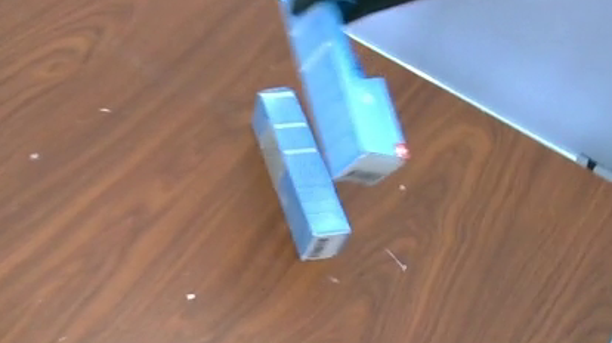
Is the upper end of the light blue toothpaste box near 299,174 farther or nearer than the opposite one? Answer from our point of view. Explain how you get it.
Ends: upper 266,89; lower 330,256
Axis, lower to upper (right, down, forward): (-0.31, -0.75, 0.58)
Result: Farther

